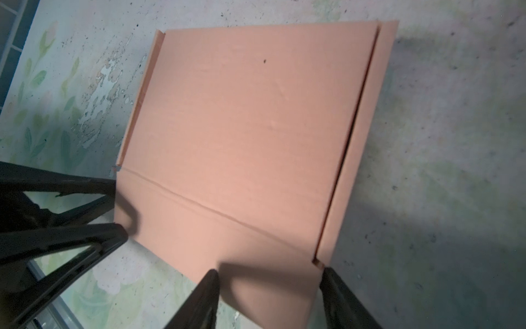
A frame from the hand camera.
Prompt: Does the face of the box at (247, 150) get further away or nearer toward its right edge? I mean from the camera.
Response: Nearer

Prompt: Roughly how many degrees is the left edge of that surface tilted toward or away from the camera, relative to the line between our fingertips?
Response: 23° away

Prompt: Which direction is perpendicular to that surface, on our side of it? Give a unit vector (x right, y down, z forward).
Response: (-0.41, -0.16, -0.90)

